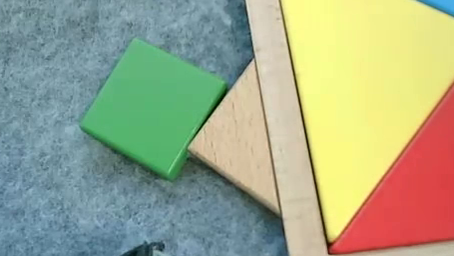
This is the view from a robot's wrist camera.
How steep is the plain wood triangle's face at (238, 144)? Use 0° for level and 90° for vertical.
3°
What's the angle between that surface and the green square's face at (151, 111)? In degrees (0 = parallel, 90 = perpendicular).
1°
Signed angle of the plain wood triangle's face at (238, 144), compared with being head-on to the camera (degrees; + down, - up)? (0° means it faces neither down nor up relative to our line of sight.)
-15
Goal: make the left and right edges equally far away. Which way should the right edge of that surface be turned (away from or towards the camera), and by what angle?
turn it away from the camera by 3°
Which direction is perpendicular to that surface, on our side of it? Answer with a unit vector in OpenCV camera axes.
[-0.07, -0.30, -0.95]
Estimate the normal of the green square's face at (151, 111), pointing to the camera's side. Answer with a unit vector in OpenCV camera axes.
[-0.09, -0.29, -0.95]
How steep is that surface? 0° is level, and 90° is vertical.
2°
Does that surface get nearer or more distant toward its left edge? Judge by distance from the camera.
more distant
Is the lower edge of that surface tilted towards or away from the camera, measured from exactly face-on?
towards
